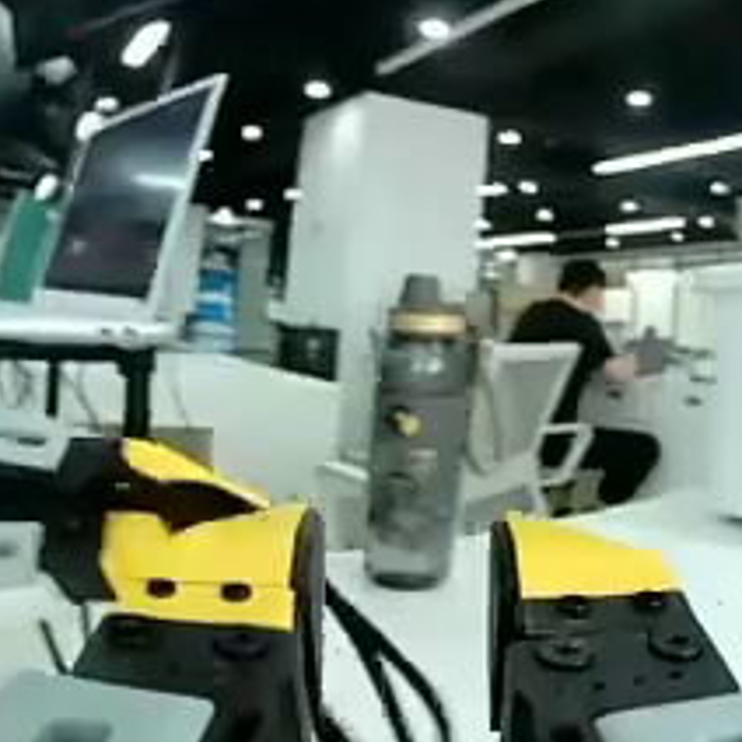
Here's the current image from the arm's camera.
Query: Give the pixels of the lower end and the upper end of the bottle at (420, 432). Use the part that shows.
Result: (406, 587) and (433, 275)
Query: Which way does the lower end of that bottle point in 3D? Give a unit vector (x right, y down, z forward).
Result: (-0.09, 1.00, -0.02)
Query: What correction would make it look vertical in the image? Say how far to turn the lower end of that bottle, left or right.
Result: turn it 5 degrees right
